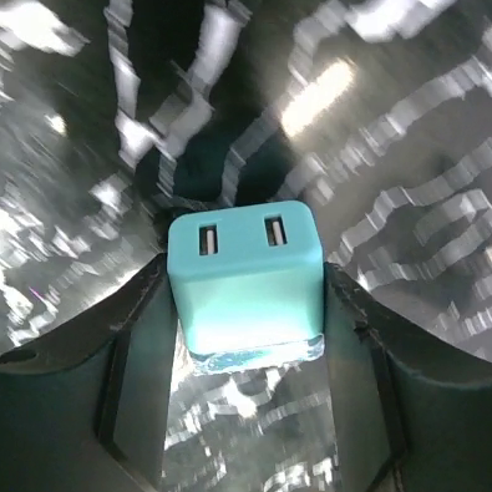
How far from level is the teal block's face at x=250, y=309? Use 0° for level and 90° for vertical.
13°

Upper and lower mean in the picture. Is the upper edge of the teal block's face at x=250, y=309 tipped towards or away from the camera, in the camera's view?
towards the camera

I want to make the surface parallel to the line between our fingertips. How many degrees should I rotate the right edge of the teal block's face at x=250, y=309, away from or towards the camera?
turn it 3° towards the camera

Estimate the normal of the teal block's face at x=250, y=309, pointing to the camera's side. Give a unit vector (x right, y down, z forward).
[0.03, 0.60, -0.80]

